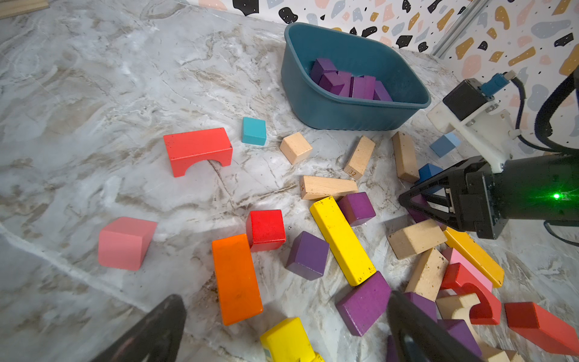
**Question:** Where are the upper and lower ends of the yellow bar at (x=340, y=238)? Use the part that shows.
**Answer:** (x=319, y=199) and (x=364, y=281)

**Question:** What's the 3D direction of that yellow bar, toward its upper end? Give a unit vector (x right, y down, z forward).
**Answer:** [-0.46, -0.82, 0.33]

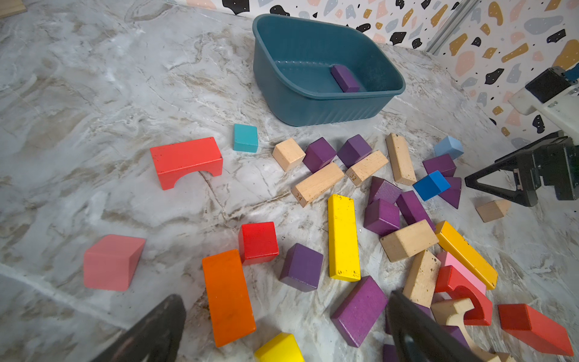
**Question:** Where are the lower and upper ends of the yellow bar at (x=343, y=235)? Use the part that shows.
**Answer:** (x=346, y=281) and (x=340, y=194)

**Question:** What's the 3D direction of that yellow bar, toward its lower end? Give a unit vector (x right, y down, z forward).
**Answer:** [-0.05, 0.87, -0.50]

